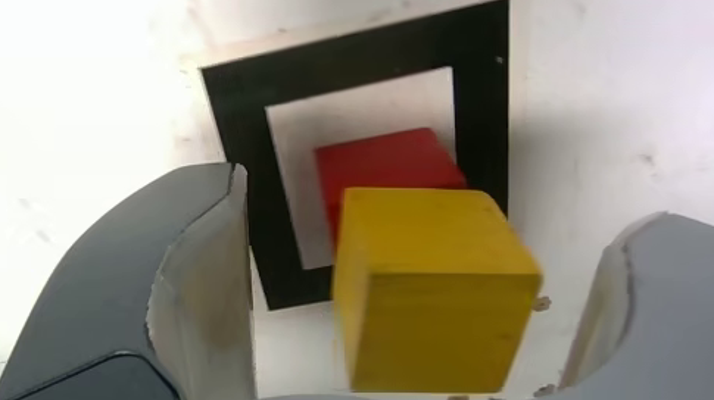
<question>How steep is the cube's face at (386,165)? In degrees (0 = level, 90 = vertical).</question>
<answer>89°</answer>
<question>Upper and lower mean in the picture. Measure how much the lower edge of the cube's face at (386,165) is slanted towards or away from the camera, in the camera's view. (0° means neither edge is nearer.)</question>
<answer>62° towards</answer>
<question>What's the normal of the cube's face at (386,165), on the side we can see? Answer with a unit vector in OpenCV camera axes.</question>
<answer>(-0.09, -0.86, -0.51)</answer>
